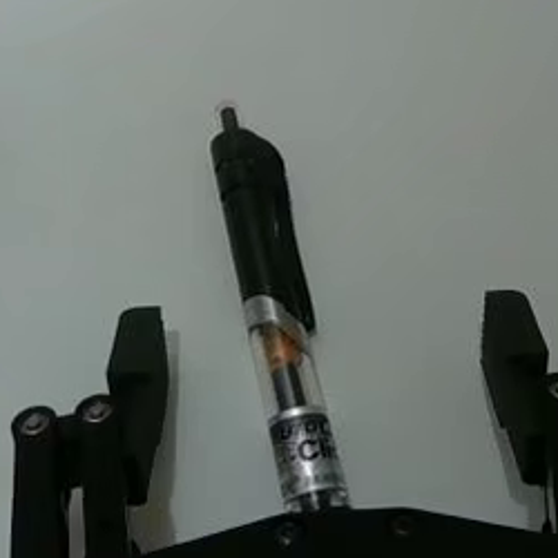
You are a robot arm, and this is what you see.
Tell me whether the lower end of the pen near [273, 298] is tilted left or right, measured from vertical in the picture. Right
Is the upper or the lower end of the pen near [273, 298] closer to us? The lower end
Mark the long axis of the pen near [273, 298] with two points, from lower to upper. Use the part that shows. [315, 513] and [235, 104]
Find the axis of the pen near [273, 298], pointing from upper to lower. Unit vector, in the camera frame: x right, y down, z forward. x=0.19, y=0.90, z=-0.39
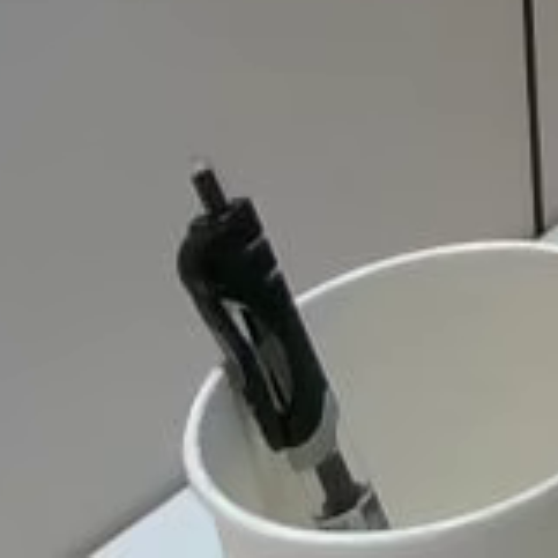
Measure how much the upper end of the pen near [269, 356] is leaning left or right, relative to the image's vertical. Left by 25 degrees
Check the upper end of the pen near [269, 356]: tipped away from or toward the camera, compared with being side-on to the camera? Toward the camera
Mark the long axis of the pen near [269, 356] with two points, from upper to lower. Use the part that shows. [184, 172] and [358, 547]
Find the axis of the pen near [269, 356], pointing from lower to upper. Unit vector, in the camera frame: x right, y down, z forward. x=-0.43, y=-0.84, z=-0.33
